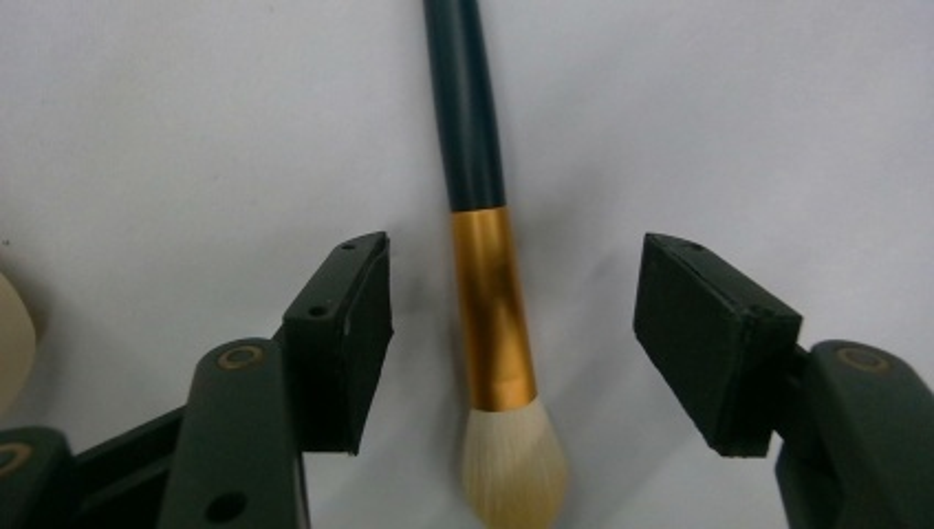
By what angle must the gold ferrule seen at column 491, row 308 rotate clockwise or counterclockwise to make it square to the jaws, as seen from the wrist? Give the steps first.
Ends: upper column 479, row 211; lower column 503, row 409
Axis, lower to upper (right, down, forward): x=-0.13, y=-0.97, z=-0.20
Fingers: x=0.00, y=-0.30, z=0.95
Result: turn it clockwise by 7 degrees
